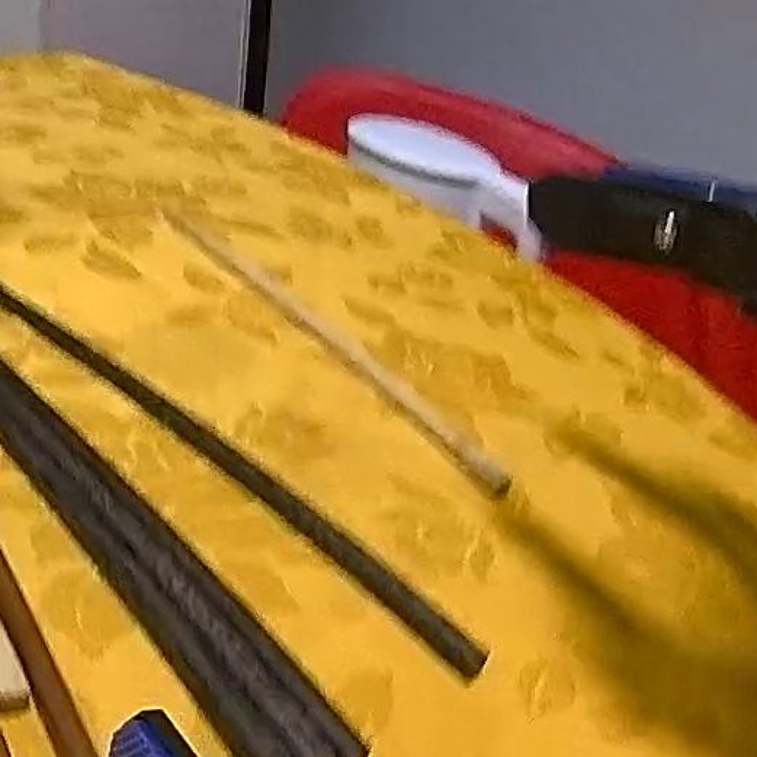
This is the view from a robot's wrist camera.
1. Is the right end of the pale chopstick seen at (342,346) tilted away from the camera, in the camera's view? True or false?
false
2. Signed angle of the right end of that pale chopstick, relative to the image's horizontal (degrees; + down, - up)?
39
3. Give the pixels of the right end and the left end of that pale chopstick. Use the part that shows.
(507,492) and (163,213)
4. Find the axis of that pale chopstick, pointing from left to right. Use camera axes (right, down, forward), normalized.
[0.66, 0.51, -0.55]
